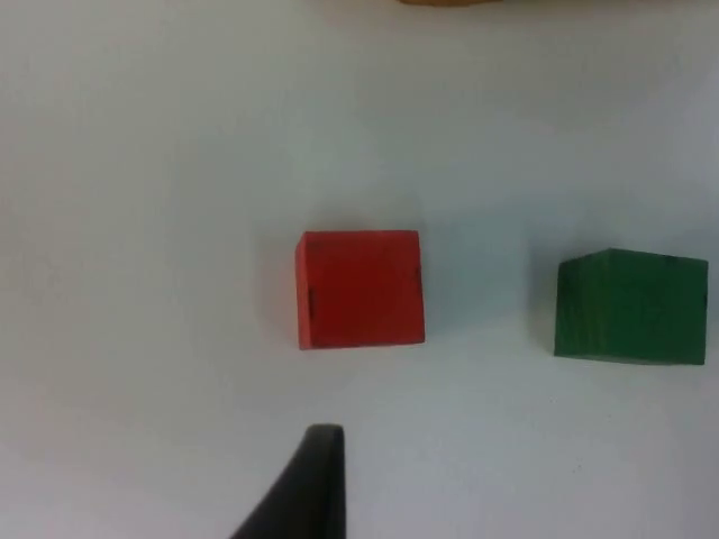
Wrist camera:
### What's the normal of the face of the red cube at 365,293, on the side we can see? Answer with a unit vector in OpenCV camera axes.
x=0.16, y=-0.15, z=-0.98

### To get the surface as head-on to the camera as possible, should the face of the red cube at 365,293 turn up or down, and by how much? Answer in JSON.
{"turn": "down", "degrees": 7}

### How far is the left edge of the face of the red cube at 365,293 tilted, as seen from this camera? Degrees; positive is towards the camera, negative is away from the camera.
10

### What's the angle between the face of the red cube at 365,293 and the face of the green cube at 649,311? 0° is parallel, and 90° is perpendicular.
1°

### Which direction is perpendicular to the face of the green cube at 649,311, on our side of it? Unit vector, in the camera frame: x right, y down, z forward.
x=0.16, y=-0.13, z=-0.98

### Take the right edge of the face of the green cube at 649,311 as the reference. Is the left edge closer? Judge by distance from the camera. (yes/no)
yes

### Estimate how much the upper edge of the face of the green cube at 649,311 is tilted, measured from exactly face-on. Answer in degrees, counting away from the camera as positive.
5

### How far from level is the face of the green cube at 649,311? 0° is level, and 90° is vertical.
1°

